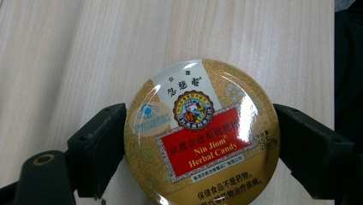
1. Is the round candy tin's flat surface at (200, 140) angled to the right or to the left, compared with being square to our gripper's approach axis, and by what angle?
1° right
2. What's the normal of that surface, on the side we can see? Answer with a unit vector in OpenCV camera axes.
(0.02, -0.14, -0.99)
